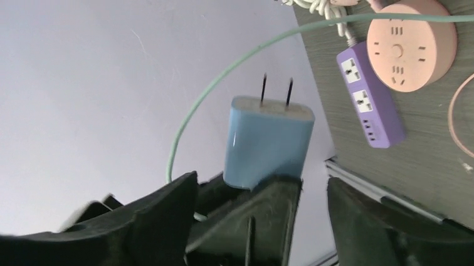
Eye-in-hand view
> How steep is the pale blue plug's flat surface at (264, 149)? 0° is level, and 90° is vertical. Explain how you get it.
Normal (right, down, forward): x=-0.16, y=0.35, z=-0.93
Up: x=-0.90, y=0.42, z=-0.13
Result: 66 degrees
